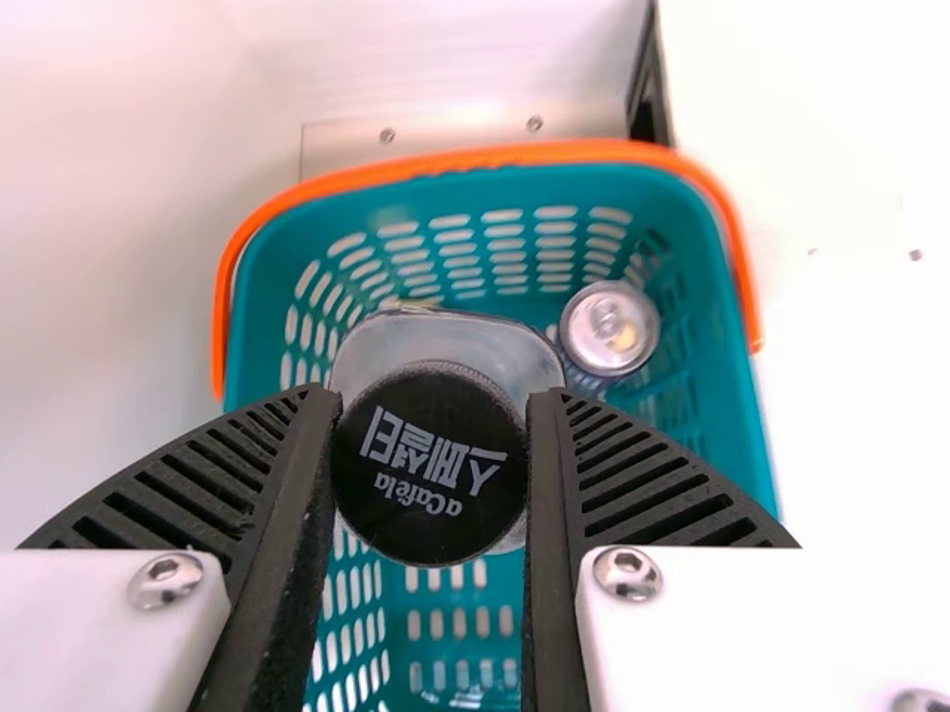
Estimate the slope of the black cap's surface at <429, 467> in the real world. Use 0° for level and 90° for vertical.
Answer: 16°
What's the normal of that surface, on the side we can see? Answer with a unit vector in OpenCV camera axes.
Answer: x=0.01, y=0.05, z=-1.00
